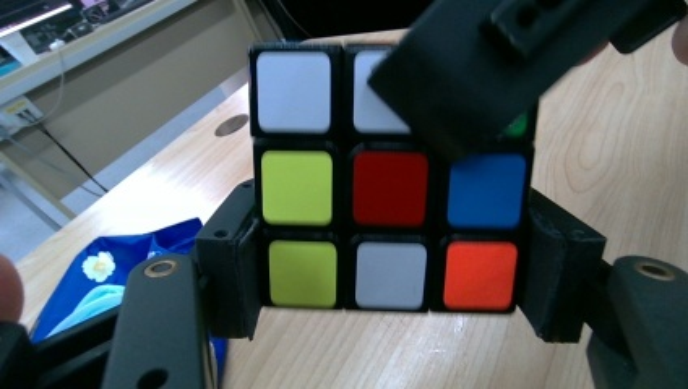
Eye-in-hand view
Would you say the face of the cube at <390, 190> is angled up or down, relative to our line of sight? Down.
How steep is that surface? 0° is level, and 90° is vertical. 65°.
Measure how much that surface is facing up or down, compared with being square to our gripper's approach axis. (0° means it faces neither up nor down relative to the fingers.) 0°.
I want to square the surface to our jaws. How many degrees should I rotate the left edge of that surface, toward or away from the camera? Turn it 5° toward the camera.
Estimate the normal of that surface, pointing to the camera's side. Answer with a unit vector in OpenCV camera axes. x=-0.09, y=0.30, z=-0.95
